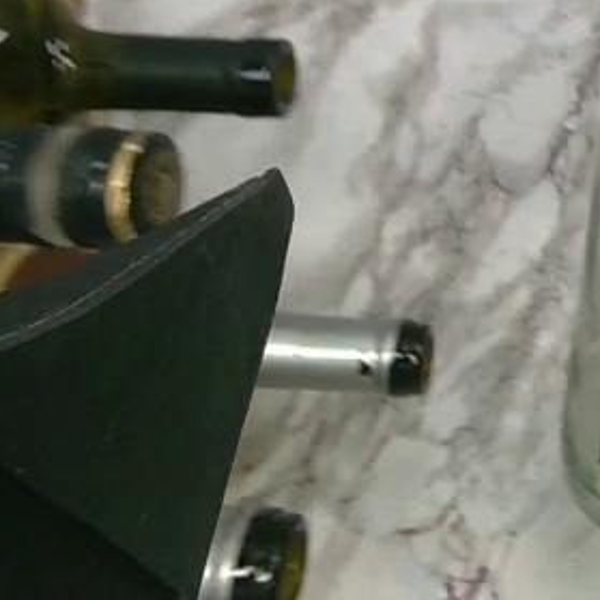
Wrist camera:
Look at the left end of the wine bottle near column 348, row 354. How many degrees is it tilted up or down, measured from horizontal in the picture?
3 degrees up.
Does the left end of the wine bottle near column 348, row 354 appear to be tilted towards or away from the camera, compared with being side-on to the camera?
Away.
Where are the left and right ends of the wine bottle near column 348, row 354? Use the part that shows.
column 261, row 350 and column 432, row 358
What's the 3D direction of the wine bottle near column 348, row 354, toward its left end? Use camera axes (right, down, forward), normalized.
(-0.94, -0.07, 0.32)
